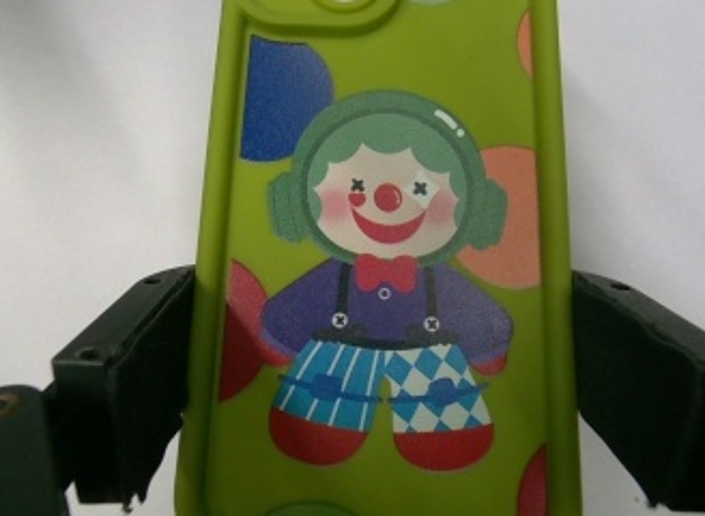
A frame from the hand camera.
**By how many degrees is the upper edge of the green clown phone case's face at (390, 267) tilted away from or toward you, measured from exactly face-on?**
away from me by 7 deg

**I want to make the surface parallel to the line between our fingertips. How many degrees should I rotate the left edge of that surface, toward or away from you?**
turn it toward me by 2 deg

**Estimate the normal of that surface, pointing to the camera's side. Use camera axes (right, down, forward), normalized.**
x=0.02, y=-0.15, z=-0.99

